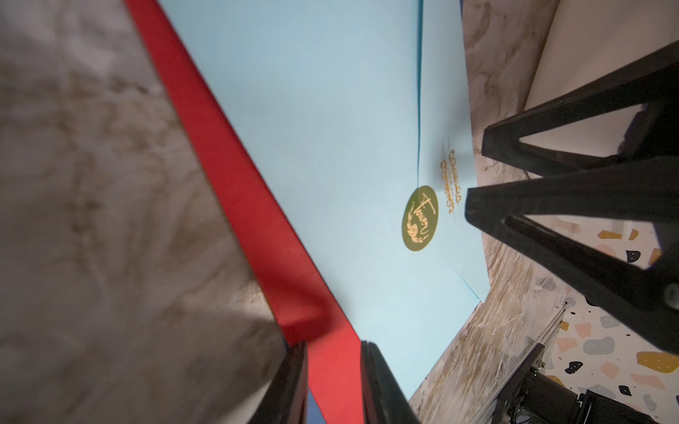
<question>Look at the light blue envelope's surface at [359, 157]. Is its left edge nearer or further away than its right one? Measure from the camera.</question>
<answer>nearer</answer>
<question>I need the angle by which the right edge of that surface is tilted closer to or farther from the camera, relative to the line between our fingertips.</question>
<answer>farther by 36°</answer>
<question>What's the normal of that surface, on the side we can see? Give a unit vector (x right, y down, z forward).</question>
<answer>(0.60, 0.21, -0.77)</answer>
